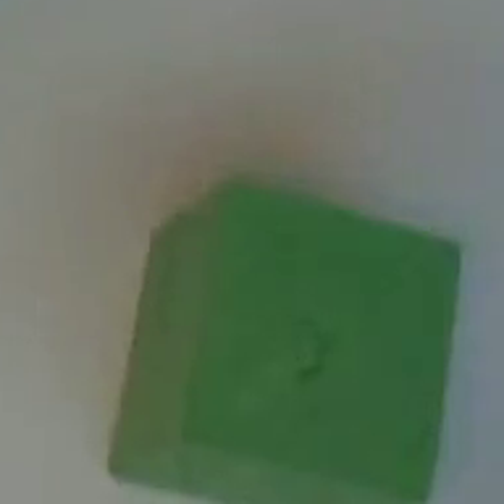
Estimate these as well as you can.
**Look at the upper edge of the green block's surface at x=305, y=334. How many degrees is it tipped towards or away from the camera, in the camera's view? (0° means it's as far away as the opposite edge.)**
Away by 12 degrees

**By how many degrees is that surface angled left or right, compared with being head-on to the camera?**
Right by 23 degrees

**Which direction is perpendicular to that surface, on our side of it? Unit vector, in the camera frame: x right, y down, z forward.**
(0.36, -0.21, -0.91)

